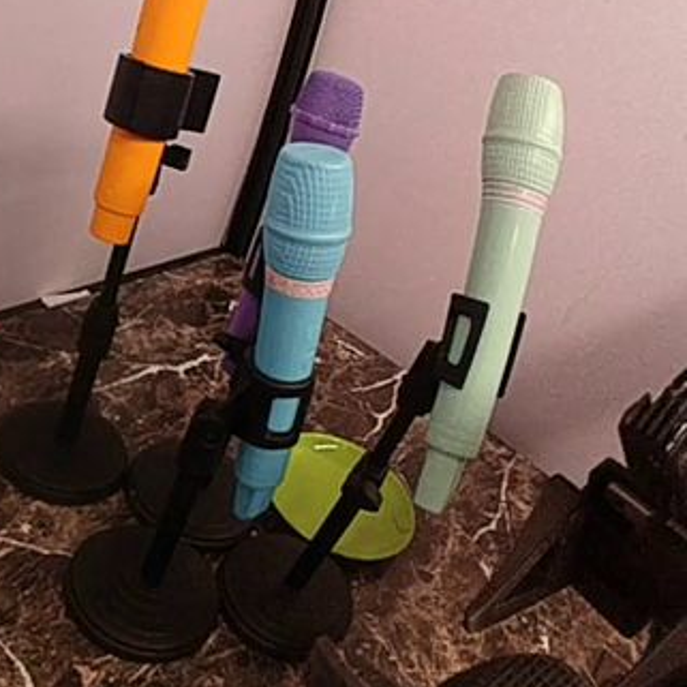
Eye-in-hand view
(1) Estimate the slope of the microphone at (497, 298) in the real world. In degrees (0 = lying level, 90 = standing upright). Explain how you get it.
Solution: Ends: upper (535, 76); lower (432, 512)
Axis, lower to upper (right, down, forward): (0.25, -0.96, -0.14)
Up: (0.39, -0.81, -0.45)
Result: 69 degrees
